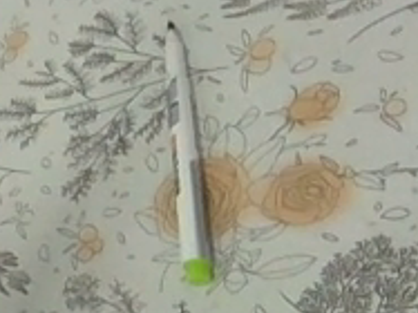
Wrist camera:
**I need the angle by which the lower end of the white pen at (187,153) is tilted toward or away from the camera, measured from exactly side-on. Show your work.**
Ends: lower (199,285); upper (174,22)
Axis, upper to lower (right, down, forward): [0.08, 0.81, -0.58]
Result: Toward the camera by 36°

